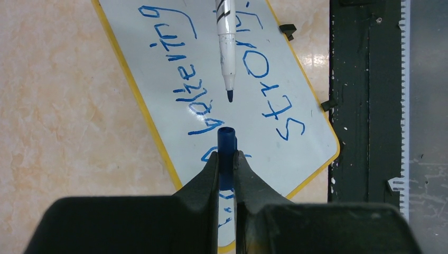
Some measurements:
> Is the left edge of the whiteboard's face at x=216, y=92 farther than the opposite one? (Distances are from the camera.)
No
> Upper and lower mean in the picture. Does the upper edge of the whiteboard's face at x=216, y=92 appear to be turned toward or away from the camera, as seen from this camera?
Away
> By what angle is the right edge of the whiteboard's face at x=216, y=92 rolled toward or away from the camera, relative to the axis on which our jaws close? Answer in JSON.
{"direction": "away", "degrees": 31}
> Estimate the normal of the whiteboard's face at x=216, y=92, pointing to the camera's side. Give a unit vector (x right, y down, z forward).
[0.51, -0.30, -0.81]
